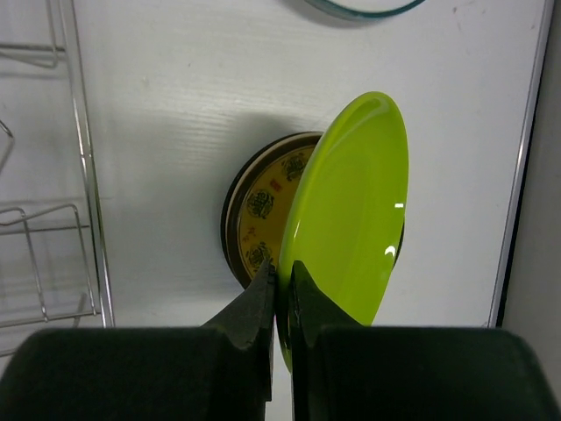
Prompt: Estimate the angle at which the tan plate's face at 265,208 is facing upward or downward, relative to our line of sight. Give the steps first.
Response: Normal (right, down, forward): x=0.32, y=0.19, z=-0.93
Result: Down by 11 degrees

